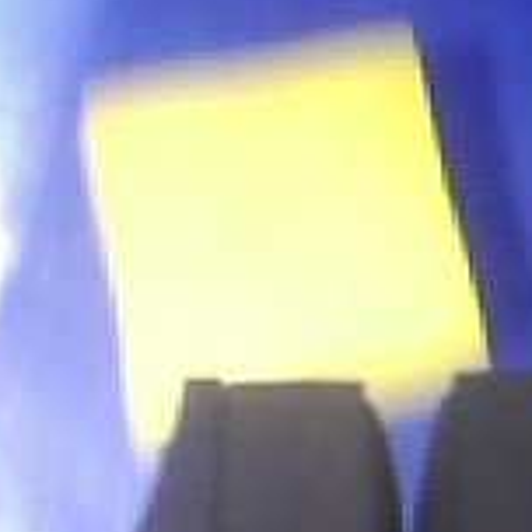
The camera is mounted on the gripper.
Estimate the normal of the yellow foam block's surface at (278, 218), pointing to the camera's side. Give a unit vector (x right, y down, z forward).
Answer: [0.01, -0.19, -0.98]
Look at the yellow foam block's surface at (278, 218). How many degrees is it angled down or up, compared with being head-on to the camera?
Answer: Up by 13°.
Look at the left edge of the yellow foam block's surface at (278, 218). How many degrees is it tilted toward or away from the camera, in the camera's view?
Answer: Toward by 1°.
